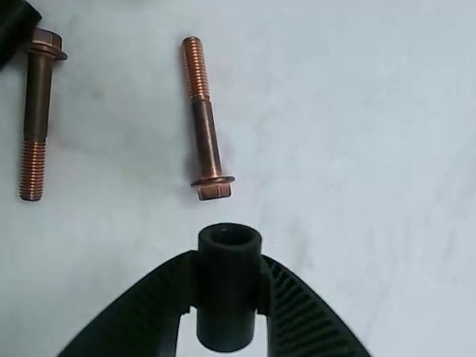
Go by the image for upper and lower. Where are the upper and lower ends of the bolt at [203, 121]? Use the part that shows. [190, 36] and [215, 198]
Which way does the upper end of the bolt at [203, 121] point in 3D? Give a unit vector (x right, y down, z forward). [-0.16, -0.98, 0.09]
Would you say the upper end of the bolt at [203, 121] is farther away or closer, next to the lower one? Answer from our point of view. Farther away
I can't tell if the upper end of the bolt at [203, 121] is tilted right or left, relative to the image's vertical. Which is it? Left
